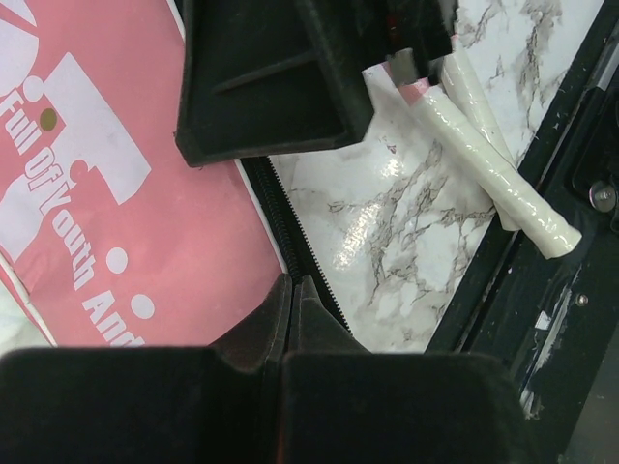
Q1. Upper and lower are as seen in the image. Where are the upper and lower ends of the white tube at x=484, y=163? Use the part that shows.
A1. x=404, y=82 and x=569, y=251

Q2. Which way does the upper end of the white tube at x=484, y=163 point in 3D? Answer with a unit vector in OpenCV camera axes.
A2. (-0.71, -0.70, -0.03)

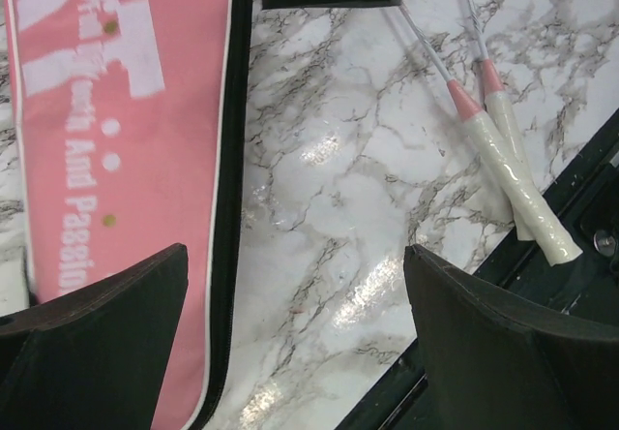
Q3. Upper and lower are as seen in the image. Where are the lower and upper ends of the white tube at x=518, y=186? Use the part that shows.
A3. x=568, y=261 and x=471, y=117

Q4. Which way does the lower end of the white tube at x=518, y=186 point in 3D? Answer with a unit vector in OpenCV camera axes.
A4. (0.46, 0.87, -0.20)

